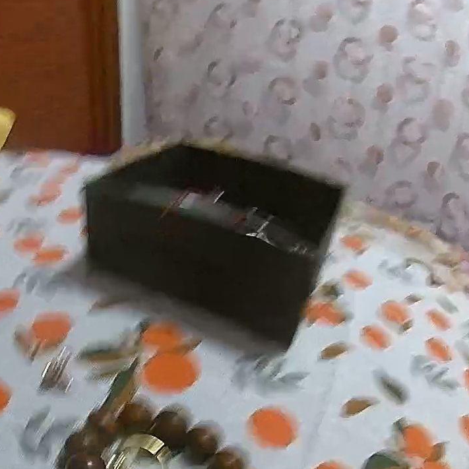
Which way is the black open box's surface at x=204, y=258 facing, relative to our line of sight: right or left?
Left.
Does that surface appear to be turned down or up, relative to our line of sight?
Down.
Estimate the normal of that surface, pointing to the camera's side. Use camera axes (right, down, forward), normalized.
x=-0.35, y=0.38, z=-0.86
